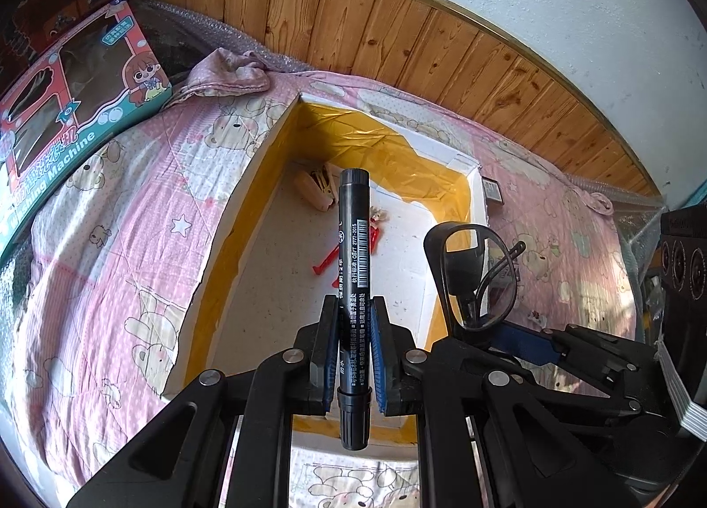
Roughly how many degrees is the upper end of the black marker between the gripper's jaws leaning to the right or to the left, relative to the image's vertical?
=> 1 degree left
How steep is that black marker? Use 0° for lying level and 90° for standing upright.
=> 16 degrees
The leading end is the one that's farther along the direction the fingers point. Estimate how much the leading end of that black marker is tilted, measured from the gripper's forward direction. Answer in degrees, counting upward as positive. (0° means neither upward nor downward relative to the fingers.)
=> 65
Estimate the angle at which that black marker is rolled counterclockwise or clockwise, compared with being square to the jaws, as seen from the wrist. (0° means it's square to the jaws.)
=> 1 degree CCW
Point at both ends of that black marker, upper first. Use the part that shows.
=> column 352, row 168 and column 356, row 449
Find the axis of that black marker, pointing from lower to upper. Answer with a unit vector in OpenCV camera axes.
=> [-0.01, -1.00, 0.08]
